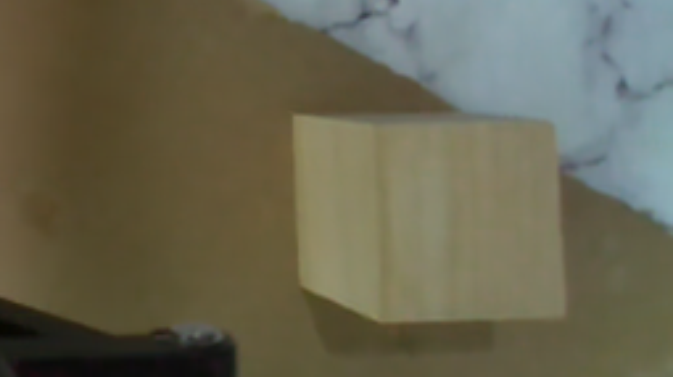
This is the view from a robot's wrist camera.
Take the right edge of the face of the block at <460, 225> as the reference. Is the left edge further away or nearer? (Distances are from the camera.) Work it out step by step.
Normal (right, down, forward): [0.40, 0.10, -0.91]
Result: Nearer
